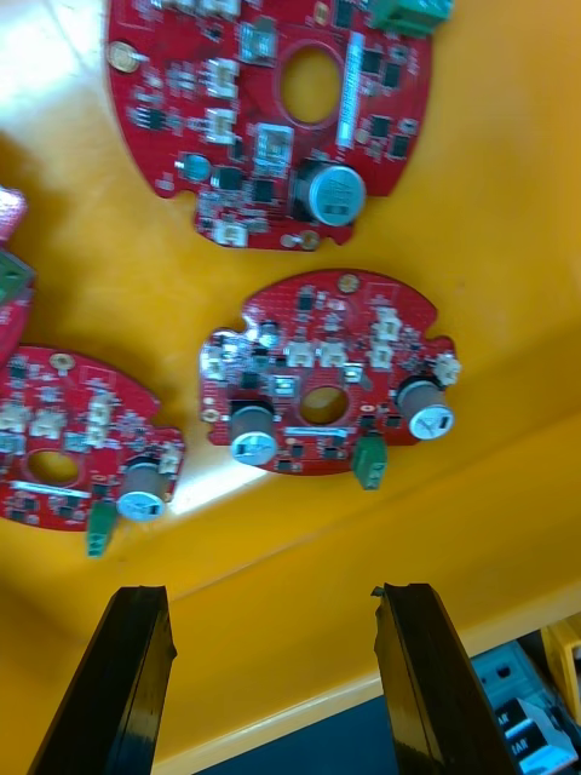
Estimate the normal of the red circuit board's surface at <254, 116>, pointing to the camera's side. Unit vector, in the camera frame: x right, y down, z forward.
(0.29, 0.47, -0.84)
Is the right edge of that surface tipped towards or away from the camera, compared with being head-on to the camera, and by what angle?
Away by 13 deg
